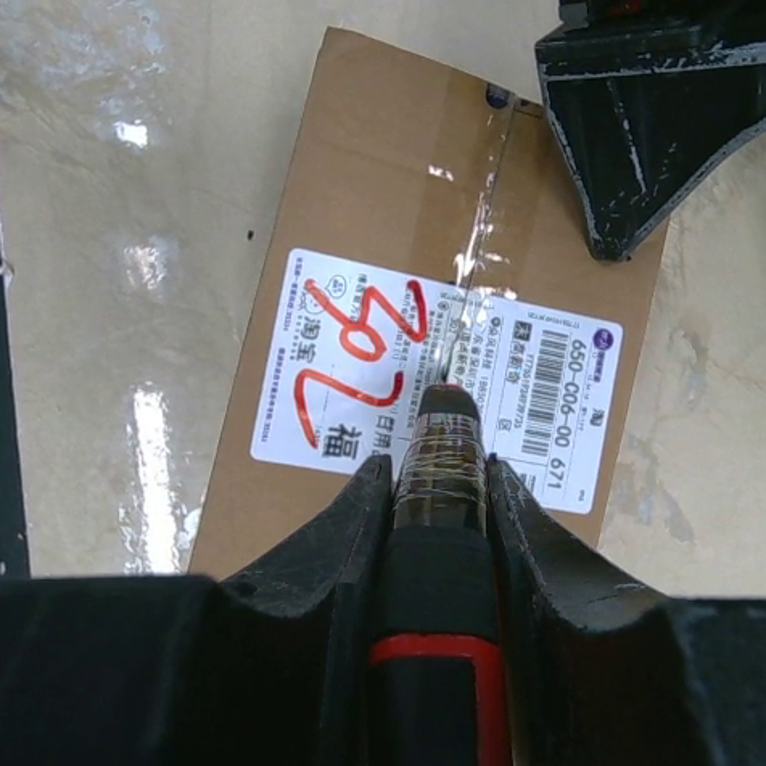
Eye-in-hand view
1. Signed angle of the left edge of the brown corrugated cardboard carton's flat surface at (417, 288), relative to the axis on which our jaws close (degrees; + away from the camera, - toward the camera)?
-12
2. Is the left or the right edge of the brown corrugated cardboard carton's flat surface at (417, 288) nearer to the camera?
The left edge.
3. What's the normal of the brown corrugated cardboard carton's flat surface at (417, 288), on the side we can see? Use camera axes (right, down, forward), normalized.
(0.10, 0.01, -0.99)
